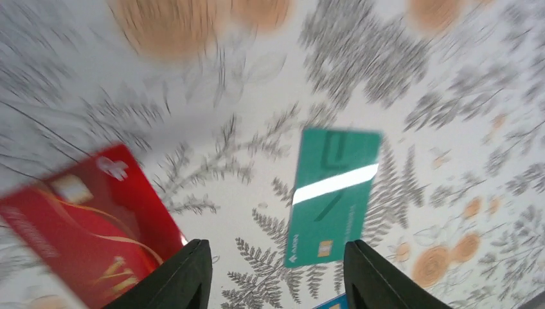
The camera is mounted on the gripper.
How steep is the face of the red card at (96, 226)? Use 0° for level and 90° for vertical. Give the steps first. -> Normal (right, down, forward): (0.36, 0.26, -0.90)
Up: (0.36, 0.26, -0.90)
Result: 0°
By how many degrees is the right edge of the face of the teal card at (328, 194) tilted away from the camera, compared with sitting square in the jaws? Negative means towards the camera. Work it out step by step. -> Normal (right, down, forward): (0.36, 0.26, -0.90)
Line between the fingertips: (1.00, -0.01, -0.03)
Result: 22
